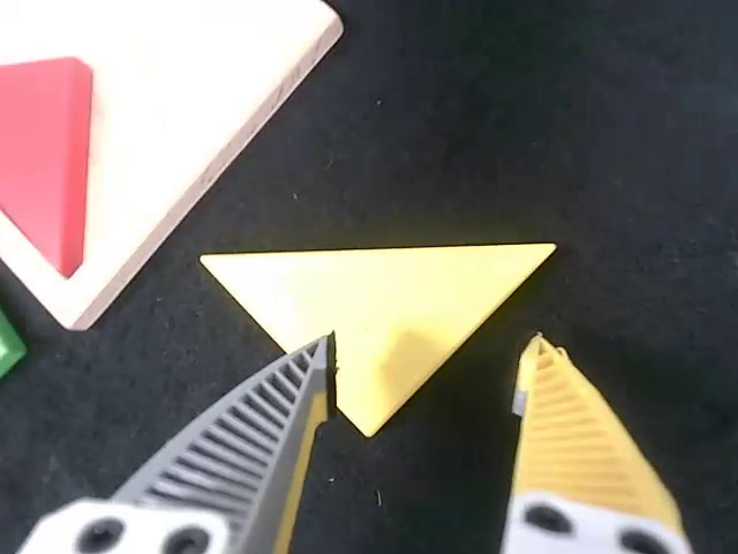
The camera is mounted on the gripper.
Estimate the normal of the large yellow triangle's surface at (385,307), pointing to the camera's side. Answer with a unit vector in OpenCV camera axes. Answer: x=-0.19, y=-0.10, z=-0.98
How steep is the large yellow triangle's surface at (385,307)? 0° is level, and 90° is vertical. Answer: 2 degrees.
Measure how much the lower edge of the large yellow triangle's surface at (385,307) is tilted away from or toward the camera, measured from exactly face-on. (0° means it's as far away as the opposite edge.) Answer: 2 degrees toward the camera.
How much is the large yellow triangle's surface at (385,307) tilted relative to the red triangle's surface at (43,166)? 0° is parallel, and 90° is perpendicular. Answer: 2 degrees.
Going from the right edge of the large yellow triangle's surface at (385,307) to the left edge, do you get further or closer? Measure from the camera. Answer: Further.
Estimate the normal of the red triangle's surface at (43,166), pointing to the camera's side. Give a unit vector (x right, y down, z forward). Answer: x=-0.18, y=-0.13, z=-0.97
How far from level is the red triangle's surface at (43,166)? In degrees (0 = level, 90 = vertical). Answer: 1 degree.
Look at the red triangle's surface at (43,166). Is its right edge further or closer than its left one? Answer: Closer.
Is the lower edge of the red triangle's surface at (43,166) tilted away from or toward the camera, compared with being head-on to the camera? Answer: Toward the camera.
